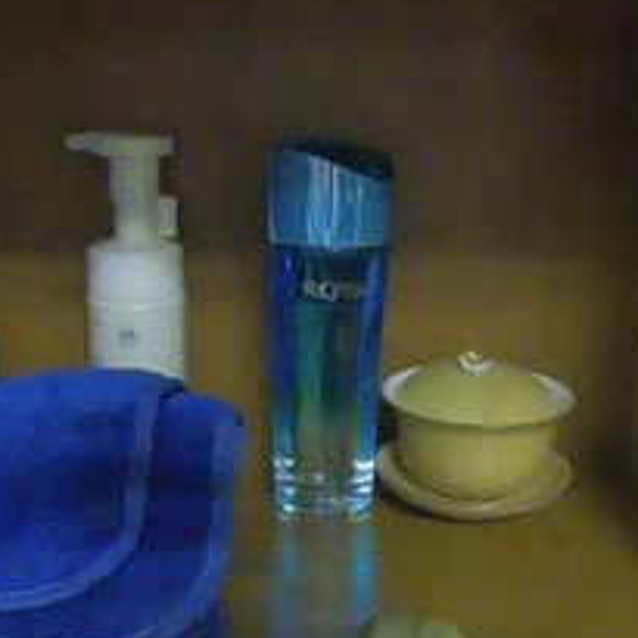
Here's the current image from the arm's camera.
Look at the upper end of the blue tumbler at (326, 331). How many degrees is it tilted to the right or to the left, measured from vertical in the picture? 2 deg right
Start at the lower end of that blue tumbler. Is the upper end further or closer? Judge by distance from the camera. closer
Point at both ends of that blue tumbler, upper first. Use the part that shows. (334, 146) and (321, 517)
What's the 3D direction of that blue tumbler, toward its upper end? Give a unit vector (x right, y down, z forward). (0.03, -0.96, -0.29)
